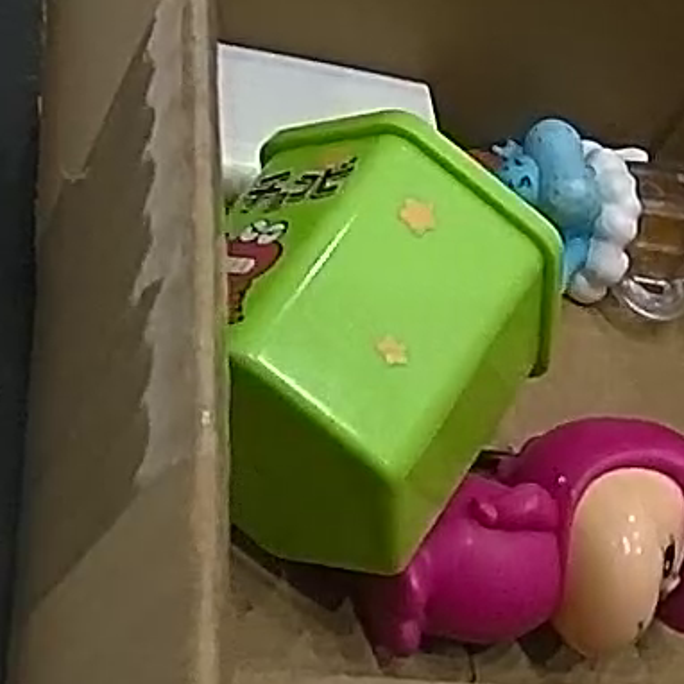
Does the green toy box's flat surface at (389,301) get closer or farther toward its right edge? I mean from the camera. farther
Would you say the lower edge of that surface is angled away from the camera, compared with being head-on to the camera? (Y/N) N
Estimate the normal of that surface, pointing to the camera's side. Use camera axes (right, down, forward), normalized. (0.38, -0.36, -0.85)
